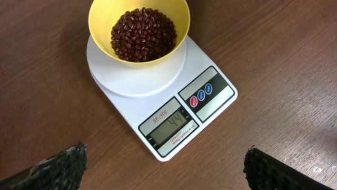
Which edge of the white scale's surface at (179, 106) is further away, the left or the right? The right edge.
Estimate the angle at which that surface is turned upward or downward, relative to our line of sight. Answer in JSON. {"direction": "up", "degrees": 5}
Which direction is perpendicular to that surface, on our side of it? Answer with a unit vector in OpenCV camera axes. (0.07, -0.14, -0.99)
